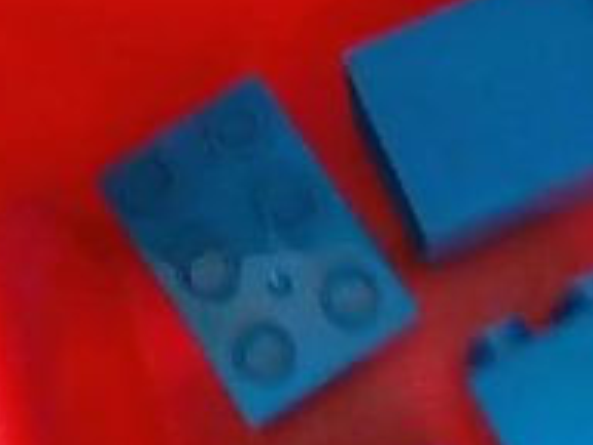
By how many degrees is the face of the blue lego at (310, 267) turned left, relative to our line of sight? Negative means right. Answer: 2
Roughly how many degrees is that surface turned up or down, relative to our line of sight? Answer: 7 degrees up
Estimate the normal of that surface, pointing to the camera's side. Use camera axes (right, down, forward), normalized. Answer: x=-0.05, y=-0.16, z=-0.99
